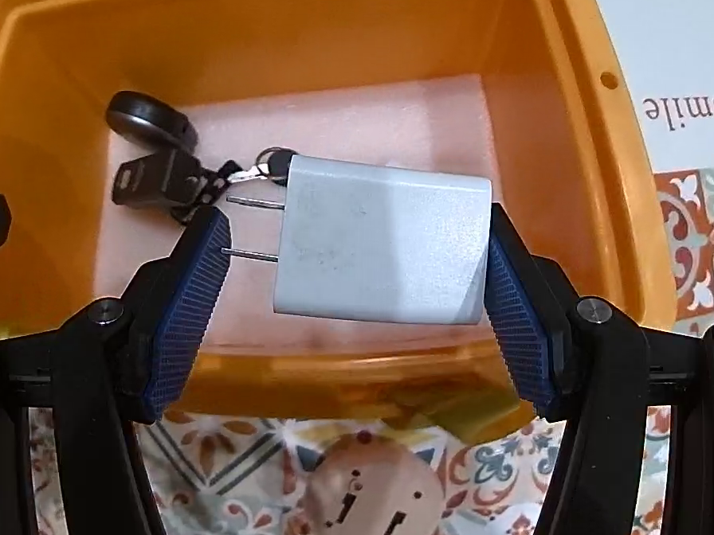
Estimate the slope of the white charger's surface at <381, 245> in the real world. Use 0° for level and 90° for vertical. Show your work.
Normal (right, down, forward): [0.04, 0.08, -1.00]
Up: [-0.07, -0.13, -0.99]
Result: 14°.
